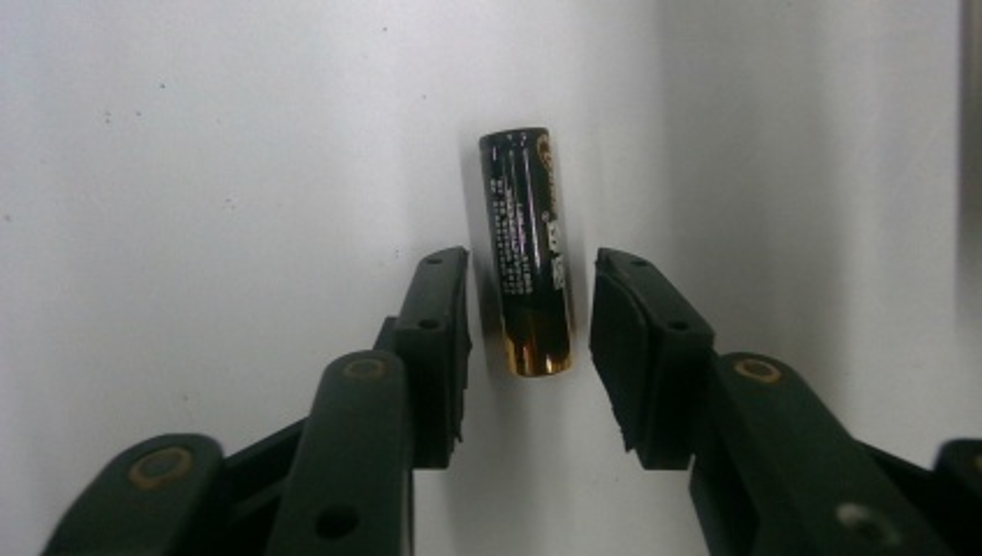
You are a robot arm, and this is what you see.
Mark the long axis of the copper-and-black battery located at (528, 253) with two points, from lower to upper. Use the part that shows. (546, 374) and (509, 130)
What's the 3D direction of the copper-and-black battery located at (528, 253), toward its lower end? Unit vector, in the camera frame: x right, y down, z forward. x=0.16, y=0.98, z=0.14
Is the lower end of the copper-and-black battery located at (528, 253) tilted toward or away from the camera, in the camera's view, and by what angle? 6° away
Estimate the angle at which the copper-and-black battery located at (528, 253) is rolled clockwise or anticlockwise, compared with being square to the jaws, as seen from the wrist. 10° anticlockwise
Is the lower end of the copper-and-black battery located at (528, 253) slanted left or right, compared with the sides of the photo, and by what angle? 8° right
